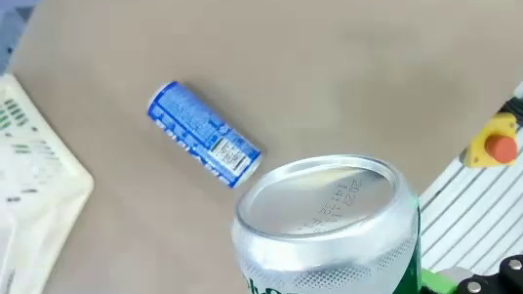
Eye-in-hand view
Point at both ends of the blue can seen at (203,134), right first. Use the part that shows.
(250,175) and (157,93)
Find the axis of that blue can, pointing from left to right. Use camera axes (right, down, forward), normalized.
(0.76, 0.64, -0.07)
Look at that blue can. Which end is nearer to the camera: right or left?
right
